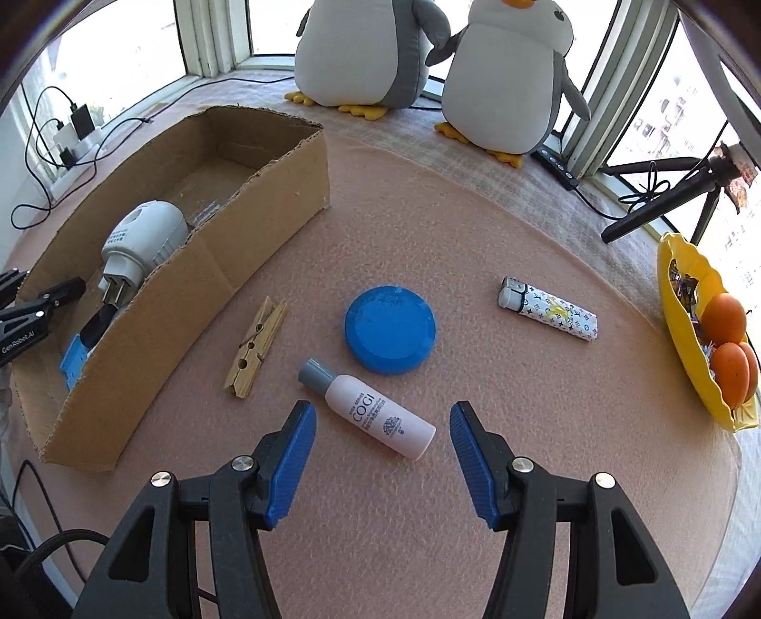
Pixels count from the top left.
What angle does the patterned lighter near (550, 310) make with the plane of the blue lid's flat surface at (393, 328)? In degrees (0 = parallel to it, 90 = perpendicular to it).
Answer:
1 degree.
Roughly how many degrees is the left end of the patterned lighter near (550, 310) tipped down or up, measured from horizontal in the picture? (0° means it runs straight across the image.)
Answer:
Up by 23 degrees.
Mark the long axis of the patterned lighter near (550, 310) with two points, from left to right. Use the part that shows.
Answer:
(500, 290) and (599, 332)
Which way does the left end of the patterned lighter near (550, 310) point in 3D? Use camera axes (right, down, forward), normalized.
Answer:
(-0.95, -0.31, 0.09)
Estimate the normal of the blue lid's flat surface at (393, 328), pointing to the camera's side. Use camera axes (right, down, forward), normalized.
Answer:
(0.08, -0.44, -0.89)
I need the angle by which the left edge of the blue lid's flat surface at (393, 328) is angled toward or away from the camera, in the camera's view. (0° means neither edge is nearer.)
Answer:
Toward by 8 degrees.
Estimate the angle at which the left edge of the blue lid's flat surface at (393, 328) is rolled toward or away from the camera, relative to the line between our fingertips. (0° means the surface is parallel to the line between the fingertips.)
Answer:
Toward by 5 degrees.
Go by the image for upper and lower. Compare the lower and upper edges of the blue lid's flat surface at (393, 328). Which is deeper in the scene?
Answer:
Upper.
